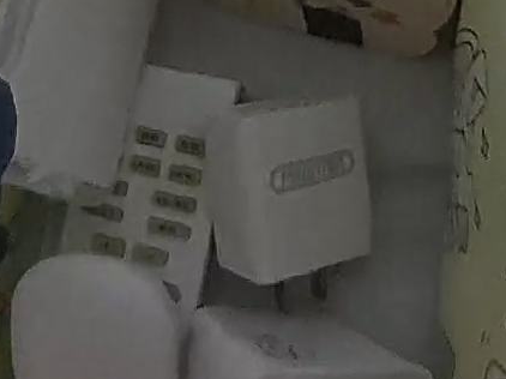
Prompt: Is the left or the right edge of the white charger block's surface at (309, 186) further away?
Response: right

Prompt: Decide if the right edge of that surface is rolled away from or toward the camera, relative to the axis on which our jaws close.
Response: away

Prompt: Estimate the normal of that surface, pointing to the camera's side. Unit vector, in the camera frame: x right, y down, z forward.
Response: (0.51, 0.10, -0.86)

